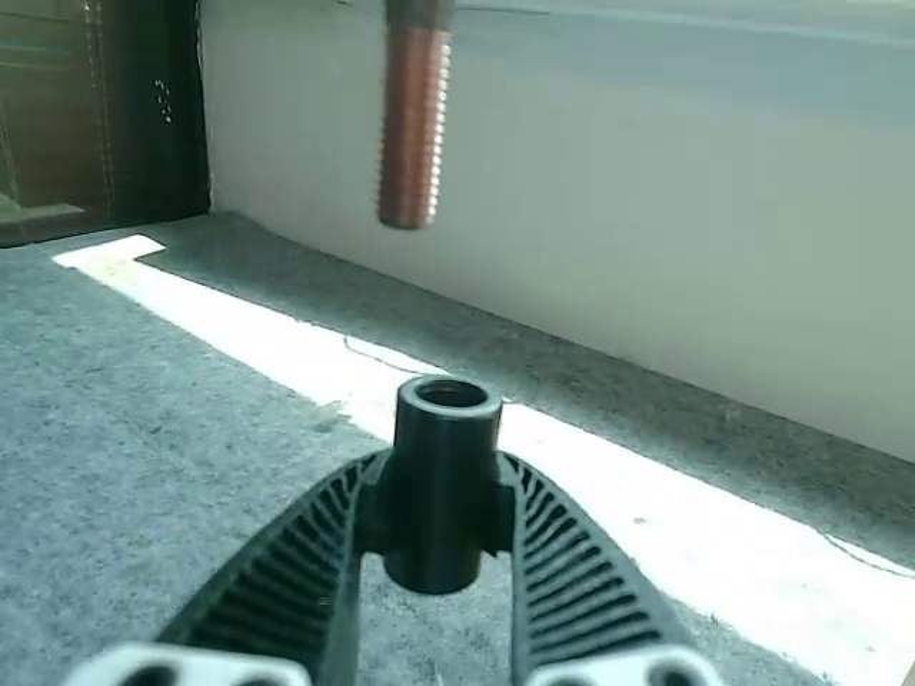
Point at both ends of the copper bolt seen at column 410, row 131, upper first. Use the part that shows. column 418, row 25 and column 403, row 228
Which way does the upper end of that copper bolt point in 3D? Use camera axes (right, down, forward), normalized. x=0.11, y=-0.90, z=-0.43
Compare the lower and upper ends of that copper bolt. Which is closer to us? the upper end
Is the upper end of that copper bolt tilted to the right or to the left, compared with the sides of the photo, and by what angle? to the right by 4 deg
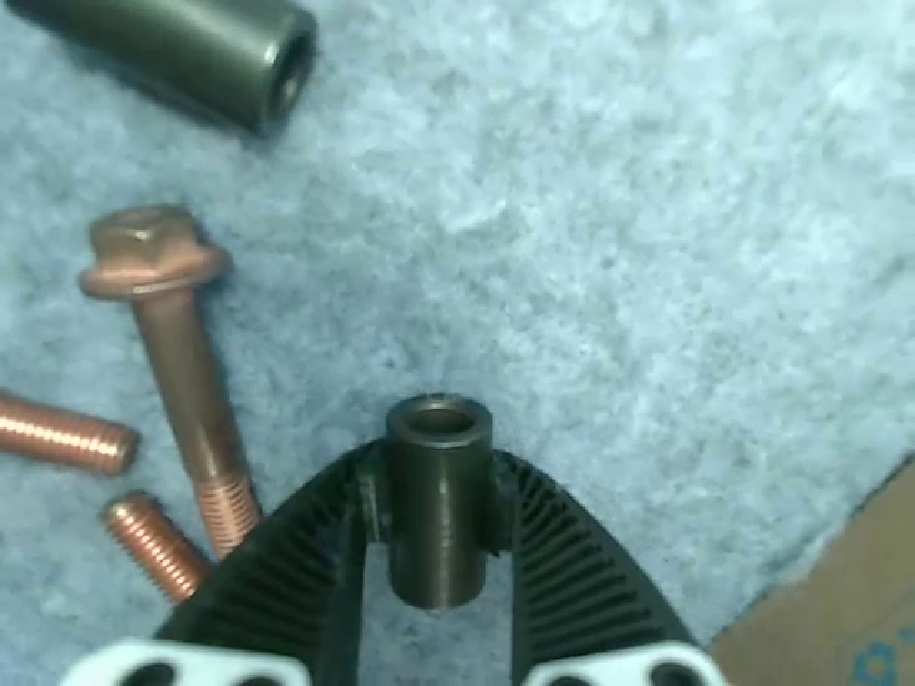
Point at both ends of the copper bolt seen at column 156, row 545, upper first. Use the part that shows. column 115, row 500 and column 197, row 589
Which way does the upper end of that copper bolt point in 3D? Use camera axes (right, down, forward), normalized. x=-0.52, y=-0.81, z=-0.28
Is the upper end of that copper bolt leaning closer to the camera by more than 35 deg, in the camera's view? no
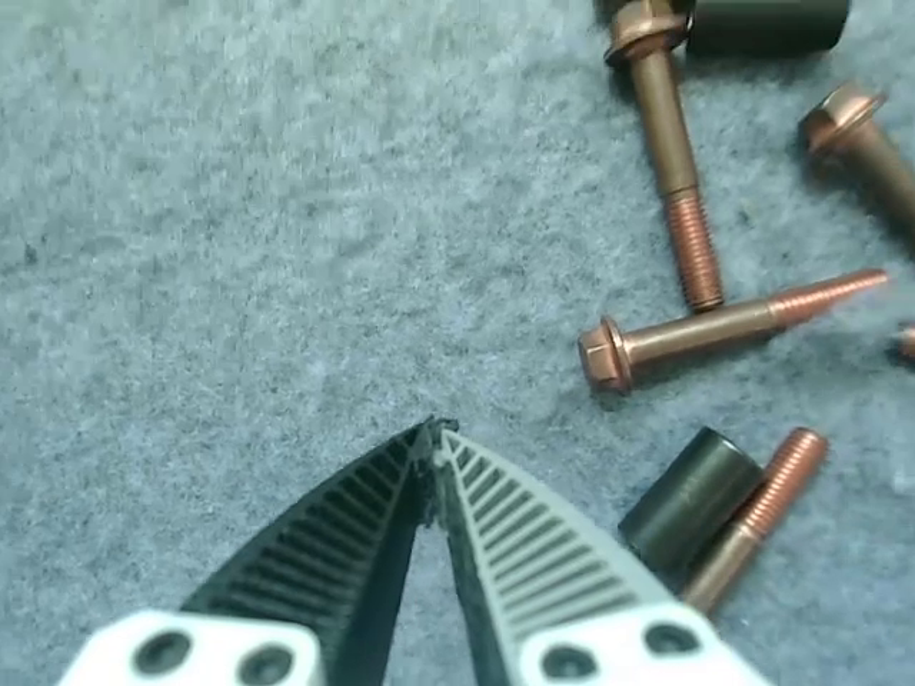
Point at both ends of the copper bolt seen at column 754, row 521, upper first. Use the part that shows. column 815, row 432 and column 694, row 608
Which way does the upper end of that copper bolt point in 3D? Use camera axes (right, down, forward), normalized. x=0.57, y=-0.82, z=0.01
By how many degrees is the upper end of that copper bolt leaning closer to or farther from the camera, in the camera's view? farther from the camera by 2 deg
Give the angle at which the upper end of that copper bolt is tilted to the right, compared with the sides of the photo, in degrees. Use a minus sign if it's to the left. 34
